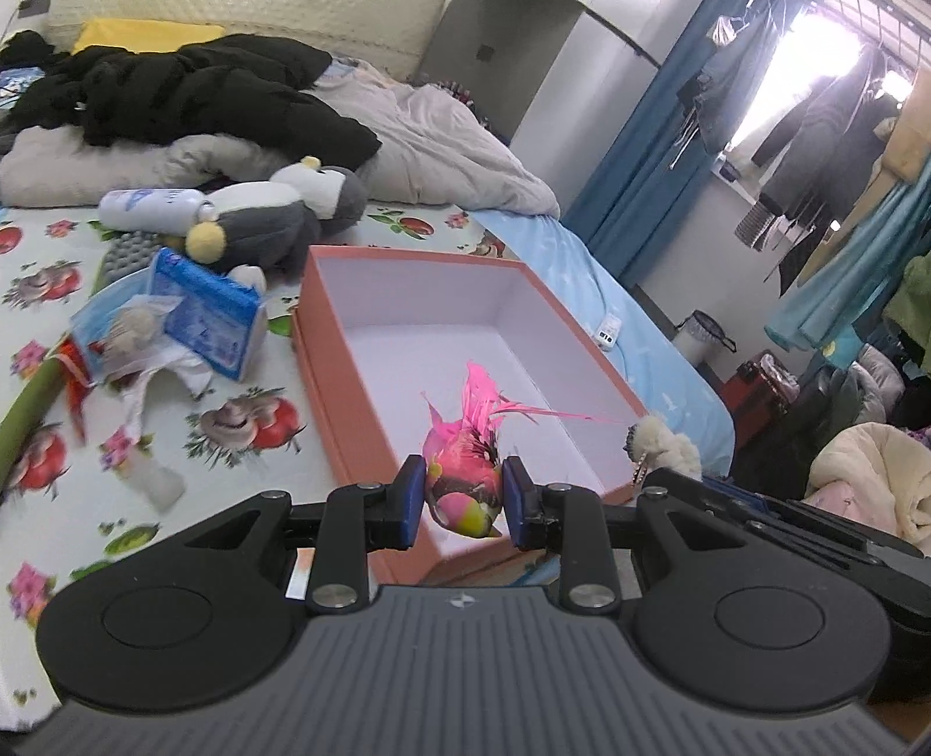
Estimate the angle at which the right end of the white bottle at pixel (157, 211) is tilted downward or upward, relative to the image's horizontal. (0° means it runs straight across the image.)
Upward by 1 degree
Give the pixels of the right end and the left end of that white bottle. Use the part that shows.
(217, 210) and (98, 213)
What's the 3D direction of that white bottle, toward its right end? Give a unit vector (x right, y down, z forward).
(0.98, 0.17, -0.06)
